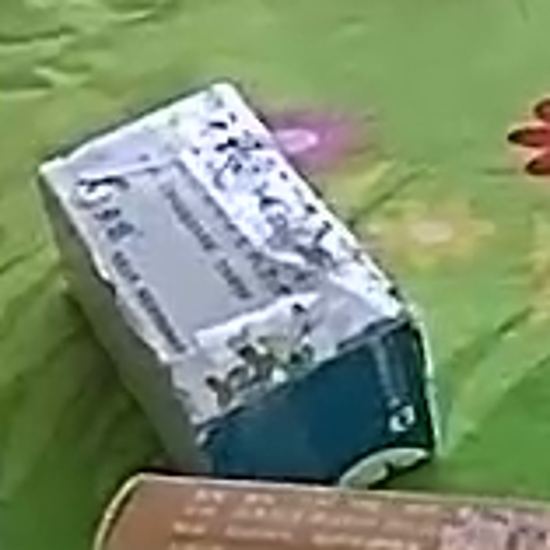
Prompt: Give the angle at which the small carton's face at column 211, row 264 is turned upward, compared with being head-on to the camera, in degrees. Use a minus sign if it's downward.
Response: 52

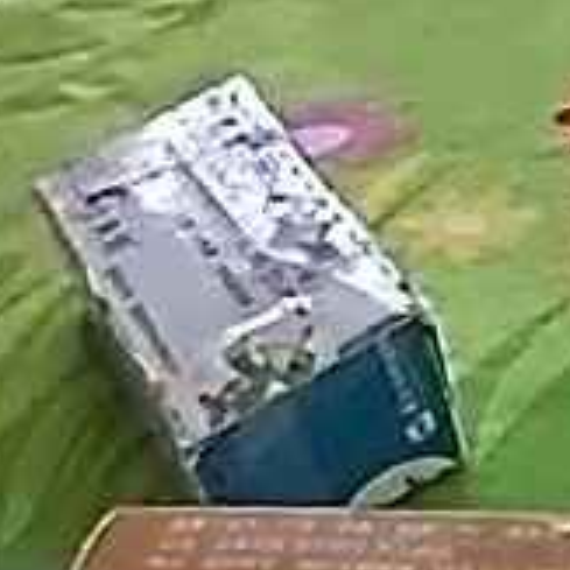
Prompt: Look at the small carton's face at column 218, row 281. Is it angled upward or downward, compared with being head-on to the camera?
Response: Upward

